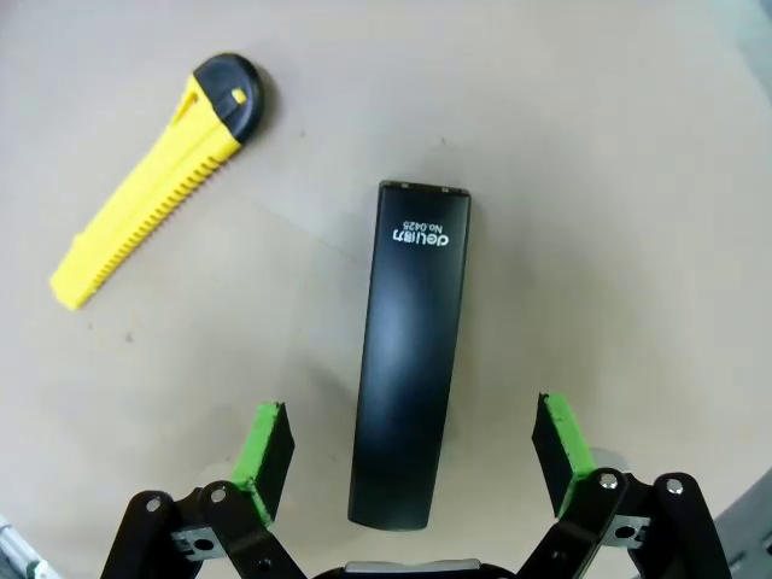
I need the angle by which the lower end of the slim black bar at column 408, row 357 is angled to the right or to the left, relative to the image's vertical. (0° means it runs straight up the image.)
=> 7° left.
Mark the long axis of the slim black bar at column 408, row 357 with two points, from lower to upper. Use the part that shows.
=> column 386, row 529 and column 426, row 185
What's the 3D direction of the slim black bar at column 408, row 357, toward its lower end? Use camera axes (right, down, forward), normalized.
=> x=-0.11, y=0.99, z=0.06
